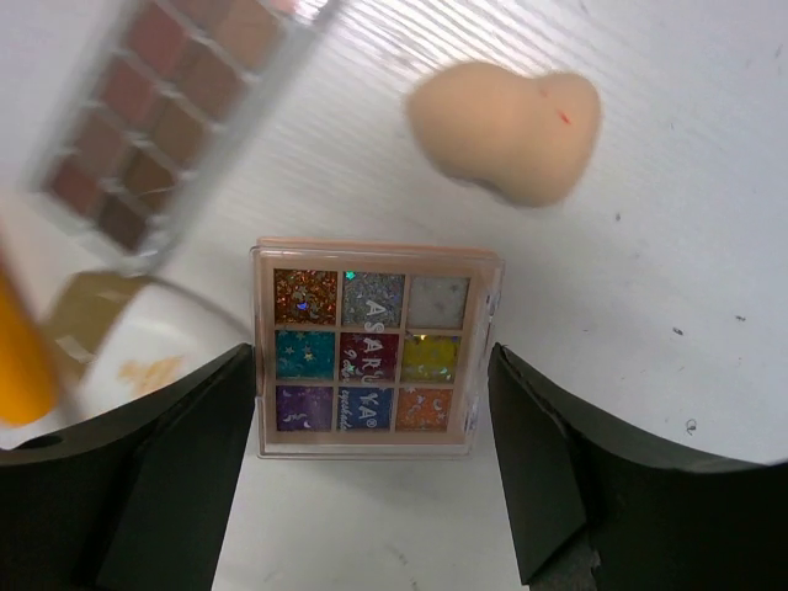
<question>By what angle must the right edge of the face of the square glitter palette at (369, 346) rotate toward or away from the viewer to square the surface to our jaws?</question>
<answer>Turn it 5° toward the viewer.</answer>
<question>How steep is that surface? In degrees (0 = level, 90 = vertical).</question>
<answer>9°.</answer>
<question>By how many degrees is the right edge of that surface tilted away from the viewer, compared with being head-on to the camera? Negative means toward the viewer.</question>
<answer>2</answer>
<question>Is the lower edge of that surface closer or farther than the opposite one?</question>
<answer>Farther.</answer>
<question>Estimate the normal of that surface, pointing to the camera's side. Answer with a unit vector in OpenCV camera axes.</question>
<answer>x=0.08, y=0.32, z=-0.94</answer>
